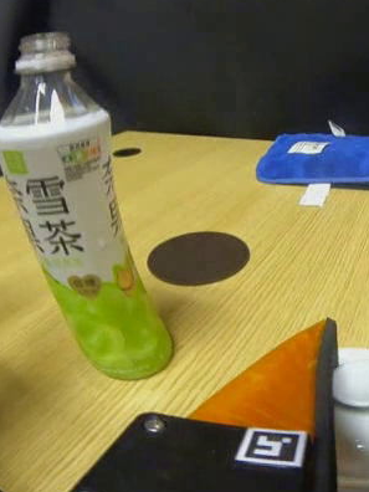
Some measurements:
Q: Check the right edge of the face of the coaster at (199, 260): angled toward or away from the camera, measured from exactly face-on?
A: Toward.
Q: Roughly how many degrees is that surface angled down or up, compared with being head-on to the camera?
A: Up by 57 degrees.
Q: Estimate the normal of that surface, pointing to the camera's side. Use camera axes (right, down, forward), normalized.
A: x=-0.18, y=-0.85, z=-0.49
